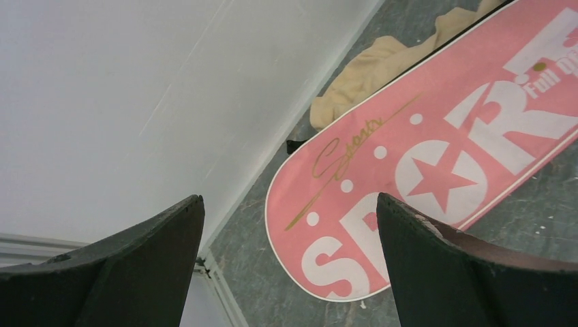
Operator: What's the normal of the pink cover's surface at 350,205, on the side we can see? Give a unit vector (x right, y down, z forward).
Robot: [-0.54, -0.23, -0.81]
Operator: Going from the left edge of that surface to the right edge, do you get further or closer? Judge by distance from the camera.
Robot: Closer
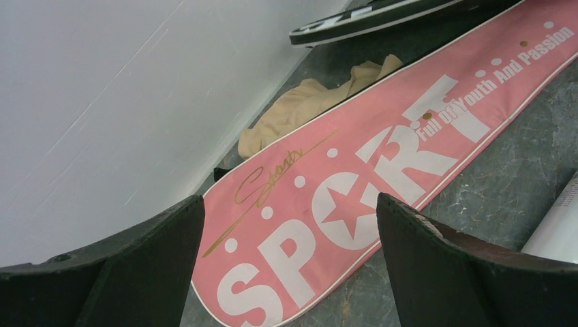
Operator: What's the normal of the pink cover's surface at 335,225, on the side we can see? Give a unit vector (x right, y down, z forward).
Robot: [-0.36, -0.33, -0.87]
